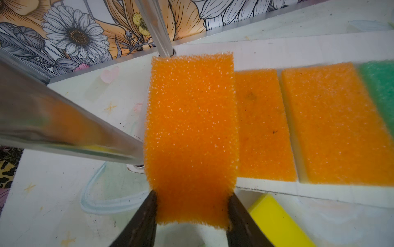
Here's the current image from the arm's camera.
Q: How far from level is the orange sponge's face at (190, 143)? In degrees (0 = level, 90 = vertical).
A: 12 degrees
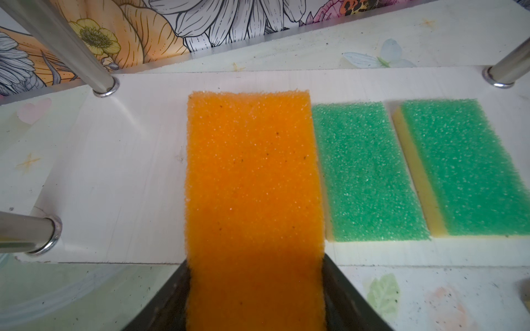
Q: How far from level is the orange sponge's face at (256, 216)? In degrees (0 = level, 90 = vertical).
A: 12 degrees
